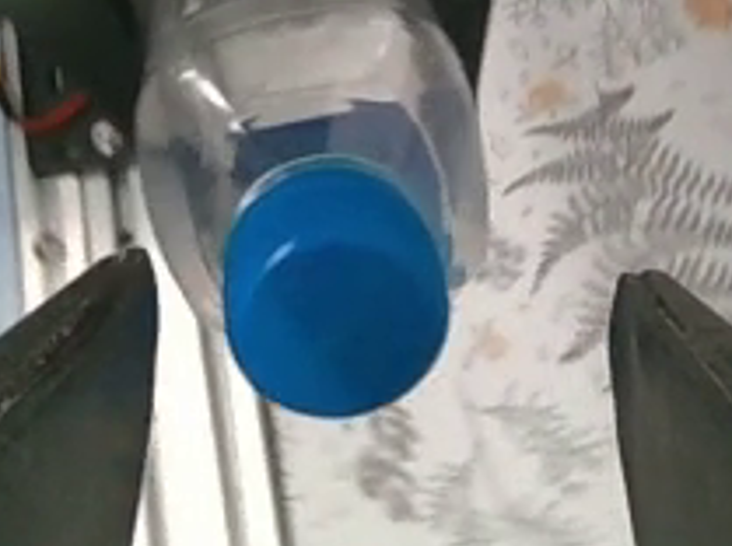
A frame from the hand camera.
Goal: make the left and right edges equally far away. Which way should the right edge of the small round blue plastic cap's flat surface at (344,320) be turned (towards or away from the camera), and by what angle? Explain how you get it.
Normal (right, down, forward): [0.09, 0.37, -0.92]
Result: turn it towards the camera by 5 deg
